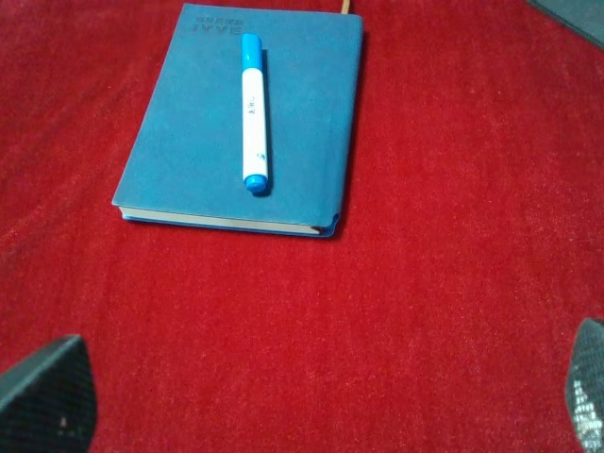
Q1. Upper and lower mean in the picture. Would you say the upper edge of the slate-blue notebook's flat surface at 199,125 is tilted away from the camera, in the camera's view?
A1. yes

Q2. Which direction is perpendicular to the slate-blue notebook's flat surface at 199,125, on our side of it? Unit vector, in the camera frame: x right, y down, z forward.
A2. (-0.03, -0.53, -0.85)

